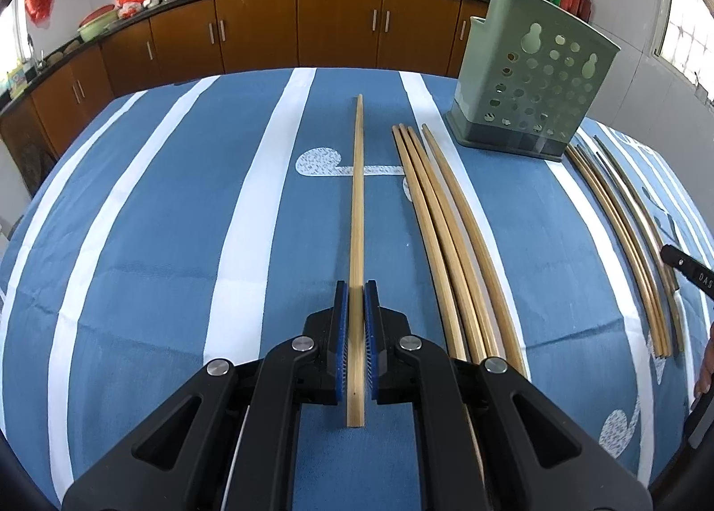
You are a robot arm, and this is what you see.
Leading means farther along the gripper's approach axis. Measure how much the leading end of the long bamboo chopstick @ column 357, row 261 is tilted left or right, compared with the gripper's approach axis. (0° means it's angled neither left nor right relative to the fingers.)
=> 1 deg right
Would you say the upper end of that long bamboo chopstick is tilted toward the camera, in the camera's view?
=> No
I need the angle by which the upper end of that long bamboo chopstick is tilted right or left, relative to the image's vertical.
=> 1 deg right
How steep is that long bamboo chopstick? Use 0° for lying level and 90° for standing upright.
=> 1 deg
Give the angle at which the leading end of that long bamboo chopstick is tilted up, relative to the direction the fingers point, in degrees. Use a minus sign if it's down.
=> 35
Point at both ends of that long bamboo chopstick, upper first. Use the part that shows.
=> column 359, row 94 and column 355, row 427
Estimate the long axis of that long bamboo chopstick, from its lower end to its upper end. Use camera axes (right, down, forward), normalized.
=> [0.01, -0.85, 0.53]
